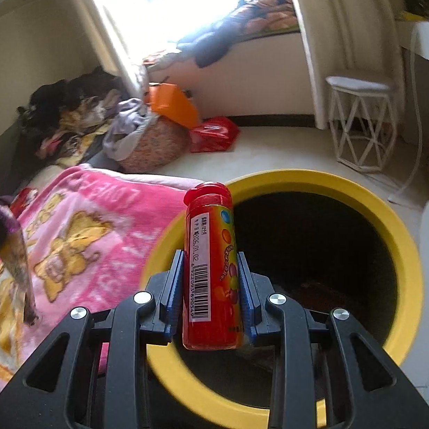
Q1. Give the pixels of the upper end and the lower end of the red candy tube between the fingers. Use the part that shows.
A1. 207,183 and 214,350

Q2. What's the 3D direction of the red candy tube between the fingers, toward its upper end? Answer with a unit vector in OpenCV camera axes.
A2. (-0.04, -0.86, 0.50)

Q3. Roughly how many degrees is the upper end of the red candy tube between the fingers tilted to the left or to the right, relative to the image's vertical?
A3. 2° to the left

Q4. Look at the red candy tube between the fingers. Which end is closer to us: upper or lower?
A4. The lower end

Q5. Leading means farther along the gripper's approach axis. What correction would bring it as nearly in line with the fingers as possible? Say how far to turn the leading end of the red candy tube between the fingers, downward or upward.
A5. Turn it 43° downward

